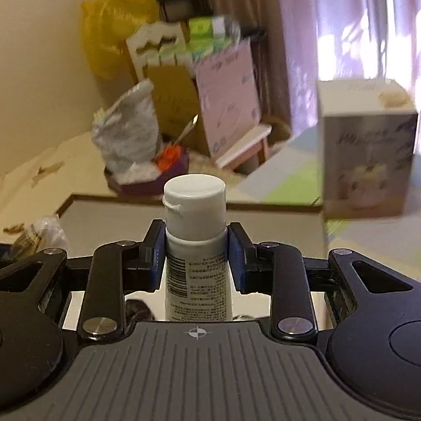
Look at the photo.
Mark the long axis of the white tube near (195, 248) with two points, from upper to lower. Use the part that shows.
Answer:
(192, 174) and (199, 322)
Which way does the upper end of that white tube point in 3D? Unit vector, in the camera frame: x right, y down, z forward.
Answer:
x=-0.03, y=-0.95, z=-0.30
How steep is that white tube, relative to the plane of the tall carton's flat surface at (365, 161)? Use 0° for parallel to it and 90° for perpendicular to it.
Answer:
24°
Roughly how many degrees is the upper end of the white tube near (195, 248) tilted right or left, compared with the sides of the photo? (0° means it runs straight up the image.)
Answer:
2° left
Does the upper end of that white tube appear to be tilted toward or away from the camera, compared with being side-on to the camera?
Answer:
Toward
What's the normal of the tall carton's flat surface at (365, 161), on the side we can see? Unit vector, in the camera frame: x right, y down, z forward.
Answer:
x=-0.21, y=0.66, z=-0.72
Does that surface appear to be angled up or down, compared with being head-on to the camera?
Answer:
Down
